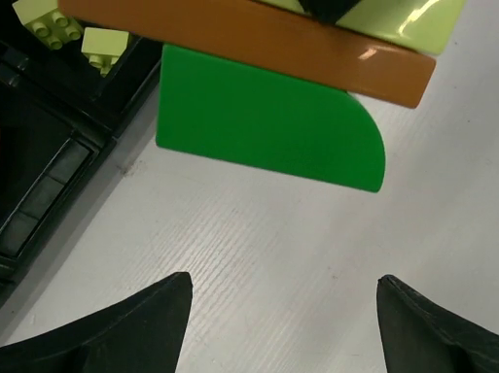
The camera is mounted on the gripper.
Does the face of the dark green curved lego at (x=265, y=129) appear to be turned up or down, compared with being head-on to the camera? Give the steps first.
Normal (right, down, forward): (-0.02, 0.42, -0.91)
Result: down
